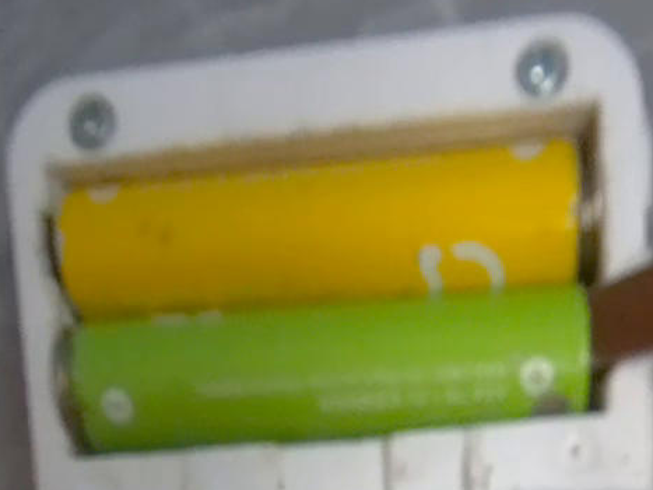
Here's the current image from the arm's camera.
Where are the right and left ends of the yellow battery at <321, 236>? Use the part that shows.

<581, 210> and <57, 262>

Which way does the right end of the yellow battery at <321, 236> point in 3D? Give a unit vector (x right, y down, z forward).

[0.99, -0.10, -0.13]

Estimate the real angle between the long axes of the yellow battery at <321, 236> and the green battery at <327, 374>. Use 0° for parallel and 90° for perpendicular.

1 deg

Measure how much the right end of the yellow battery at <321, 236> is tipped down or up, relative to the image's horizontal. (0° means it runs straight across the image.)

6 deg up

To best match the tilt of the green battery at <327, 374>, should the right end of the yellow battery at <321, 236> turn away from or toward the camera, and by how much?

turn it 1 deg toward the camera

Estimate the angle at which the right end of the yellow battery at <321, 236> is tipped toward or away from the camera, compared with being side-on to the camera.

8 deg toward the camera

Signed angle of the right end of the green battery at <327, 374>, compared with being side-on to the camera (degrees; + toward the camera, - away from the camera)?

9

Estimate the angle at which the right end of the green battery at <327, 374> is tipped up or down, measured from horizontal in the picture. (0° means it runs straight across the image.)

5 deg up

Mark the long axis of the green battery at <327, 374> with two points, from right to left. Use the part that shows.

<588, 351> and <60, 397>

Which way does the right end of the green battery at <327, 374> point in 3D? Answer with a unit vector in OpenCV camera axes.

[0.98, -0.10, -0.14]

